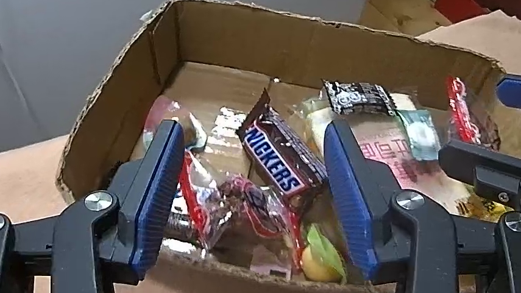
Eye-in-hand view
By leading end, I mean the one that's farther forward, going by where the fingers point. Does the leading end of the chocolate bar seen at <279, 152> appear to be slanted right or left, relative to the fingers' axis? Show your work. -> Ends: upper <244, 105>; lower <314, 199>
Axis, lower to upper (right, down, forward): [-0.50, -0.72, 0.47]
Fingers: [-0.02, -0.54, 0.84]
Result: Left.
